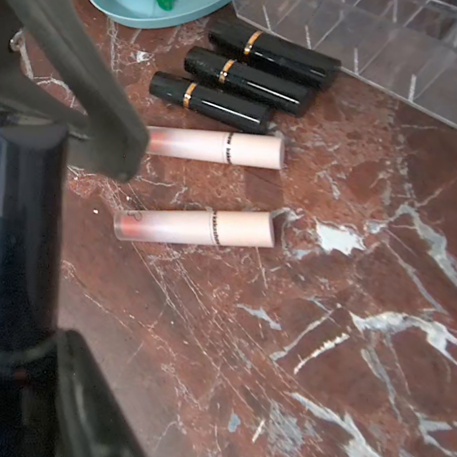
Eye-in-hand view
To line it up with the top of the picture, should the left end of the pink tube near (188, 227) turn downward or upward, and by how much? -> turn it downward by 2°
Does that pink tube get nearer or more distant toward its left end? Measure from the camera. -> more distant
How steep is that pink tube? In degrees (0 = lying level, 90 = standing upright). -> 2°
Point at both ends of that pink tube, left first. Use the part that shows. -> (114, 225) and (273, 230)
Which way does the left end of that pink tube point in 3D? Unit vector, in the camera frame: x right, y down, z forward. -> [-0.98, 0.03, 0.20]
